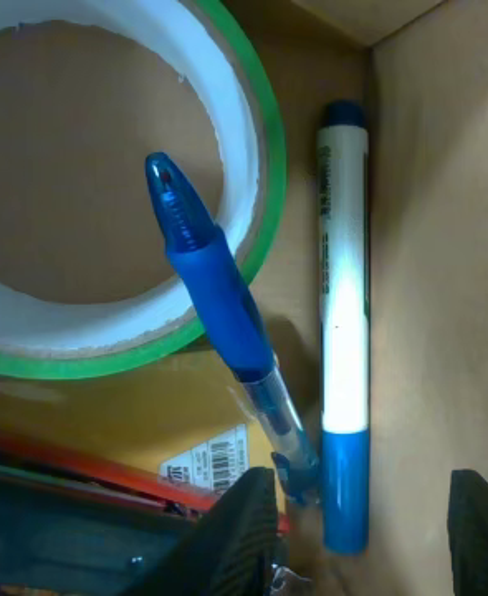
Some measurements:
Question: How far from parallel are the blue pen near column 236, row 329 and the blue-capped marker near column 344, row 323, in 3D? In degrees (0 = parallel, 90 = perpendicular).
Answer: 50°

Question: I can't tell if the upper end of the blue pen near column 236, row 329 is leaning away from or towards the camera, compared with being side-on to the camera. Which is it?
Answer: towards the camera

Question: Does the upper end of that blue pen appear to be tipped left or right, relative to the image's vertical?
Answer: left

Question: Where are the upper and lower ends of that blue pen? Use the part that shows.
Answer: column 152, row 153 and column 319, row 500

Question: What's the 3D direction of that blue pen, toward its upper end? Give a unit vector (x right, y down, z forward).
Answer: (-0.27, -0.64, -0.72)

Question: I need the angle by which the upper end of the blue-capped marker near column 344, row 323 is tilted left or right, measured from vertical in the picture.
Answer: 1° left

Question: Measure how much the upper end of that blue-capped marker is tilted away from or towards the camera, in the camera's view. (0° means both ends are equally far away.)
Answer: 3° towards the camera

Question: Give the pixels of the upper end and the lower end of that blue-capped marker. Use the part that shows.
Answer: column 340, row 101 and column 348, row 553

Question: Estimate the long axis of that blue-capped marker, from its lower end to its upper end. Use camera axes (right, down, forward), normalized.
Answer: (-0.02, -1.00, 0.00)

